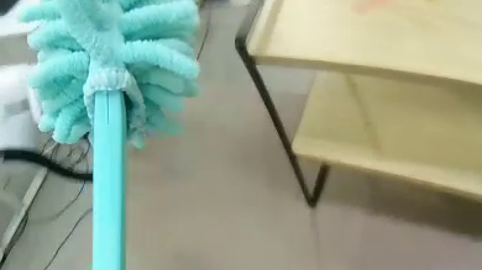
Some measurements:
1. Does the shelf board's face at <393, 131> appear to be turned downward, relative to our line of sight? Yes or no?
no
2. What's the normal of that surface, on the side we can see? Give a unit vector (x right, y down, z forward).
x=-0.31, y=-0.53, z=-0.79
